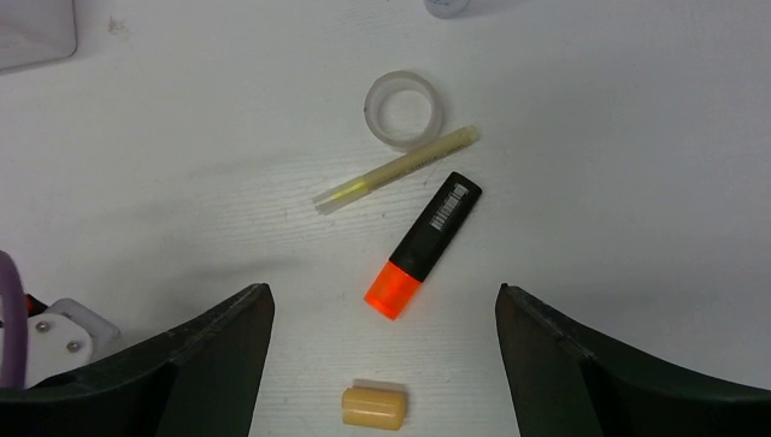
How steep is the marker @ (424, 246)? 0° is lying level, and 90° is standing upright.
1 deg
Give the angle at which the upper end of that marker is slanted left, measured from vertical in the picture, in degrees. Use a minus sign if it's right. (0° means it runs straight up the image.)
-33
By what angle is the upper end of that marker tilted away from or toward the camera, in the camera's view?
3 deg toward
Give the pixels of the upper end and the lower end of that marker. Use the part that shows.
(468, 179) and (380, 312)
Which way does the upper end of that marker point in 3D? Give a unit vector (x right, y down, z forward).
[0.54, -0.84, -0.04]
